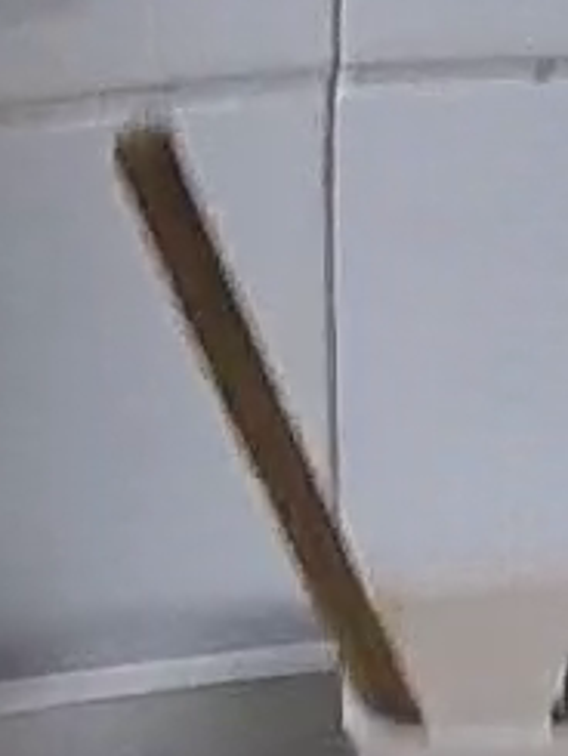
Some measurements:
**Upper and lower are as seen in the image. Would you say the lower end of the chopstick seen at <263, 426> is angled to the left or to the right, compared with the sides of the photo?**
right

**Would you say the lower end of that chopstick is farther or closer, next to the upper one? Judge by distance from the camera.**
farther

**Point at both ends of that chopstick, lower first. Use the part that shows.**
<402, 731> and <133, 122>

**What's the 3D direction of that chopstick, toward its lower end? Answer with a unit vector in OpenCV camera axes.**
[0.36, 0.80, 0.47]

